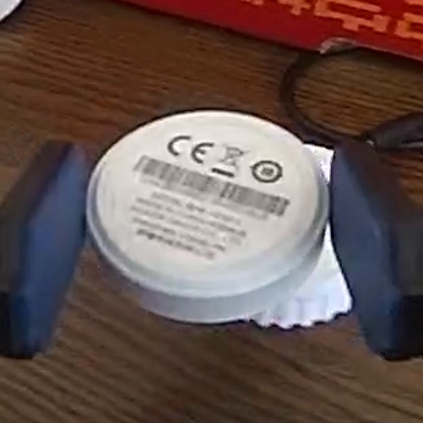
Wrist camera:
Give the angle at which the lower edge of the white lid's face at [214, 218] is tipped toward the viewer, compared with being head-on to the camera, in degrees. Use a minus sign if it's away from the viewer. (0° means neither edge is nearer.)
39
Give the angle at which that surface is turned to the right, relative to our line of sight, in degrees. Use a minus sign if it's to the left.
-5
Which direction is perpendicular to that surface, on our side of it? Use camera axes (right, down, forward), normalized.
(-0.07, -0.64, -0.77)
